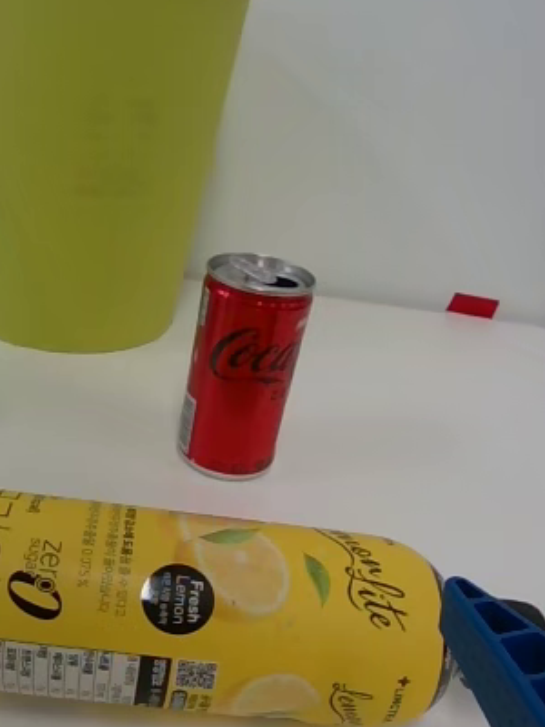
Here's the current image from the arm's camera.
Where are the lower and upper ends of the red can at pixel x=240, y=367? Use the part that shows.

x=217, y=476 and x=264, y=256

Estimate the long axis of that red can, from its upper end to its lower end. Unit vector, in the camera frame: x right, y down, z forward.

(-0.20, 0.88, 0.42)

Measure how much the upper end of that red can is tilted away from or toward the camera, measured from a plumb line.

0 degrees

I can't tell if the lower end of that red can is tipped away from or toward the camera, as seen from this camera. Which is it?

away from the camera

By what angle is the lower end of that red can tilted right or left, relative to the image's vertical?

left by 12 degrees

